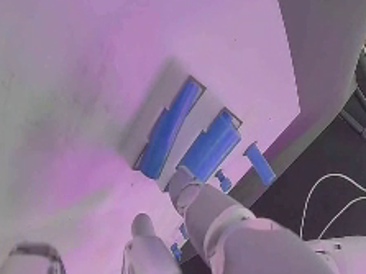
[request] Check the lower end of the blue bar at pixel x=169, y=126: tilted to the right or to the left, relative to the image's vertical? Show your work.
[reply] Ends: lower x=143, y=172; upper x=196, y=82
Result: left
